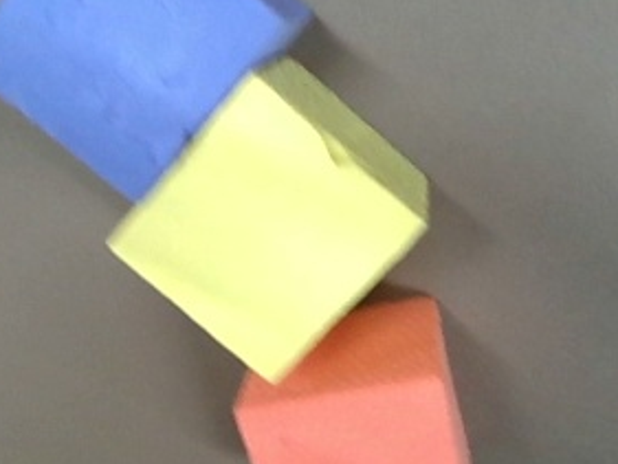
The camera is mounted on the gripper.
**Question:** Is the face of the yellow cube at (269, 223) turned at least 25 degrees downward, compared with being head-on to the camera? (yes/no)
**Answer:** No.

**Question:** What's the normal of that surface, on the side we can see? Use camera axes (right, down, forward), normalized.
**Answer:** [-0.10, 0.29, -0.95]

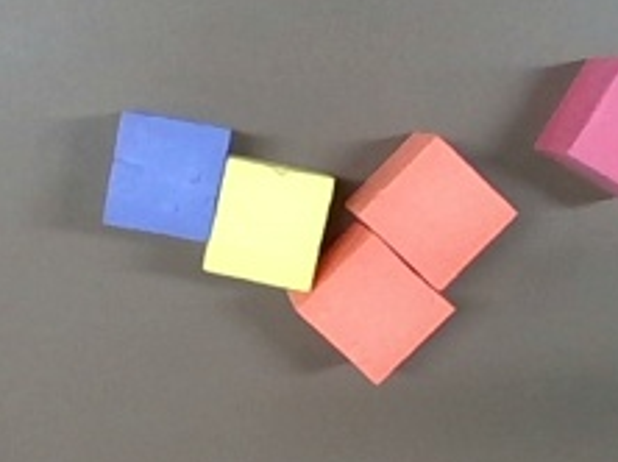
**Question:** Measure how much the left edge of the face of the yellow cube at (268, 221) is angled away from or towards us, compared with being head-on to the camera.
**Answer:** Towards by 4 degrees.

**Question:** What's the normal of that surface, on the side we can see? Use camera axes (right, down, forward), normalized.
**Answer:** [0.11, 0.11, -0.99]

